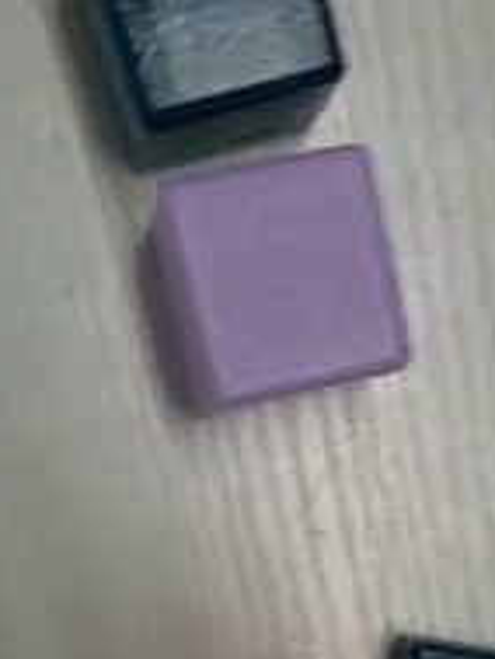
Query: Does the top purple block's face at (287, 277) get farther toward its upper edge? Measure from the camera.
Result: Yes
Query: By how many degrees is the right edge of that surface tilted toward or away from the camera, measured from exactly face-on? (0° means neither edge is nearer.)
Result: 7° away
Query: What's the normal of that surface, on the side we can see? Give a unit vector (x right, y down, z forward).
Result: [0.09, -0.11, -0.99]
